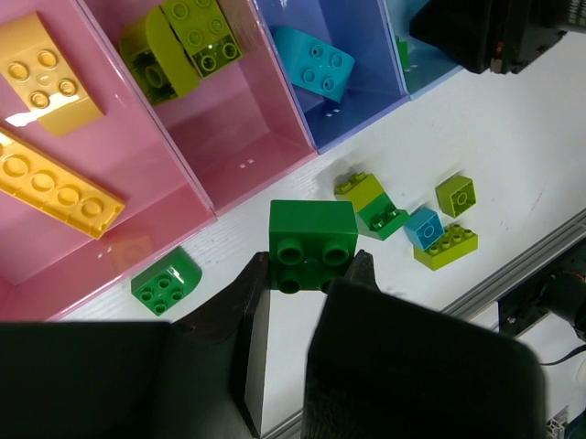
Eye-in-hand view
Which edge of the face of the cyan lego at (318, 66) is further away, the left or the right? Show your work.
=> Normal (right, down, forward): x=0.42, y=0.37, z=-0.83
Result: Right
